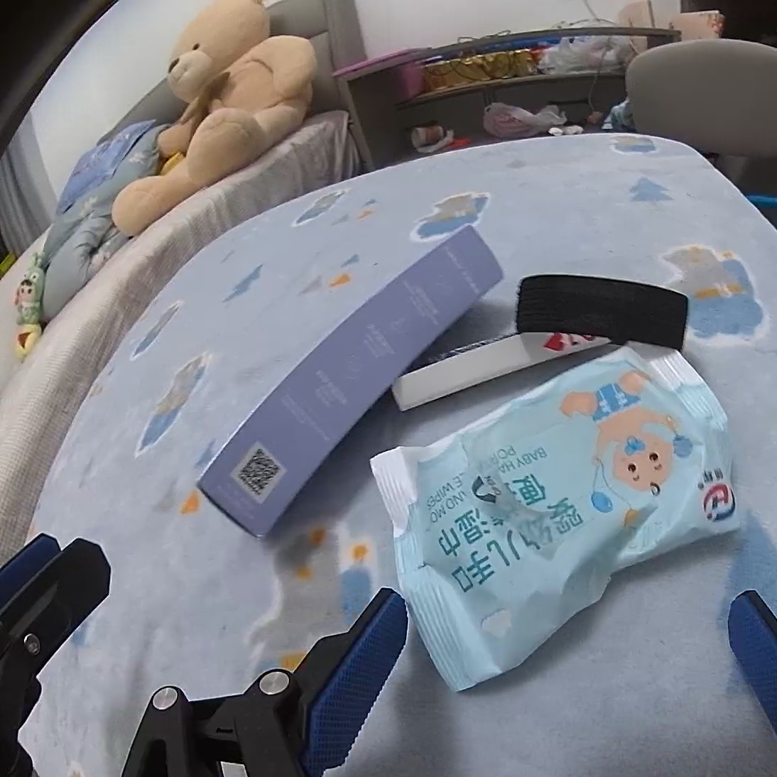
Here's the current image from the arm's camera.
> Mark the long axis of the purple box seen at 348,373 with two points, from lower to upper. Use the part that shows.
230,519 and 488,246
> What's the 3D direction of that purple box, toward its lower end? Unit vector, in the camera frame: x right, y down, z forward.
(-0.65, 0.69, -0.33)
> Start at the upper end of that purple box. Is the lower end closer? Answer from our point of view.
Yes
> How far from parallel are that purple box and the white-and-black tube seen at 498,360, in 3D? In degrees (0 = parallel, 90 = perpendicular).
43°
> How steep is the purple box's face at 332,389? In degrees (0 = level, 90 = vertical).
61°
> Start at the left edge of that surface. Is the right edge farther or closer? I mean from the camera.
Farther
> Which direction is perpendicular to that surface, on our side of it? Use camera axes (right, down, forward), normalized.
(0.38, -0.08, -0.92)
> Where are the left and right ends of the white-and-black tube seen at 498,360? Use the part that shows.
393,394 and 606,330
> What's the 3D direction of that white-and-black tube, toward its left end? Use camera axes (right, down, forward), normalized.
(-0.92, 0.31, 0.24)
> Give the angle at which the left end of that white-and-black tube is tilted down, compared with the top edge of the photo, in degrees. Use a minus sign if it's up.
17
